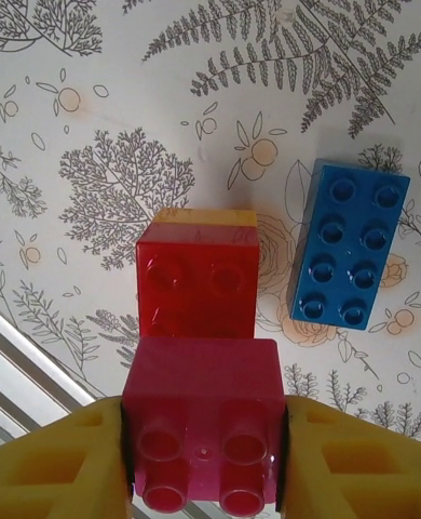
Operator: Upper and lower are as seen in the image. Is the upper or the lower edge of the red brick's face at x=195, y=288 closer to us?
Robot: upper
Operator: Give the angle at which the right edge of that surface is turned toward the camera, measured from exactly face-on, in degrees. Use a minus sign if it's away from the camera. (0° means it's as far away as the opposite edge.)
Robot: 3
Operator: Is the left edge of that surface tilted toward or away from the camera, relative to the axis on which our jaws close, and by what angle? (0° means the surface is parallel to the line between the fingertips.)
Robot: away by 3 degrees
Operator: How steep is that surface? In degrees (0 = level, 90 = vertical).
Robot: 8 degrees
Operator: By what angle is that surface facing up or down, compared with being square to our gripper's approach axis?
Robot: up by 12 degrees
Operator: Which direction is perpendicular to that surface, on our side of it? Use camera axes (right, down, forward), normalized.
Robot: x=-0.02, y=0.23, z=-0.97
